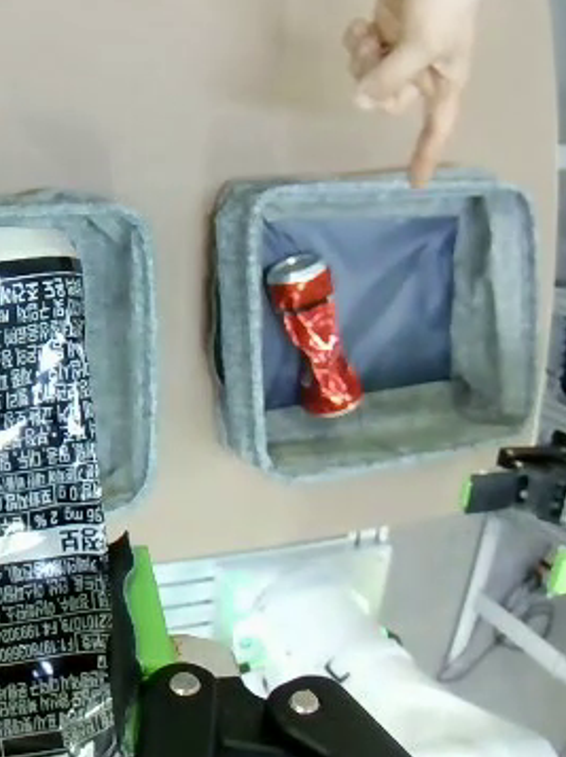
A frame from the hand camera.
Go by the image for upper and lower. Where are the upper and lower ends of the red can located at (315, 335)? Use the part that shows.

(292, 255) and (335, 416)

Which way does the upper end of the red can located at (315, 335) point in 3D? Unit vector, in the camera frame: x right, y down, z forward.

[-0.25, -0.88, -0.40]

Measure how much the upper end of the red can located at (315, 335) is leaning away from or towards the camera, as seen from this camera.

22° towards

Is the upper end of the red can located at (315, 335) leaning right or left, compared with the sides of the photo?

left

